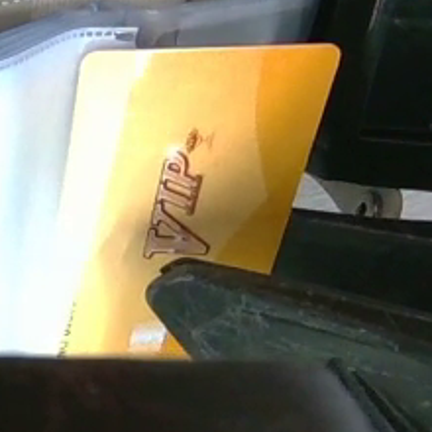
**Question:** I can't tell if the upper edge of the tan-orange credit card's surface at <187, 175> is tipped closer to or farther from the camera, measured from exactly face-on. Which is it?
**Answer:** Closer

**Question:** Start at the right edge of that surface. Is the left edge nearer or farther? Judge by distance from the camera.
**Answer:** Nearer

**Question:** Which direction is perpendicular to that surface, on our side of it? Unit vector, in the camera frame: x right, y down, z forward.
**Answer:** x=0.54, y=0.48, z=-0.69

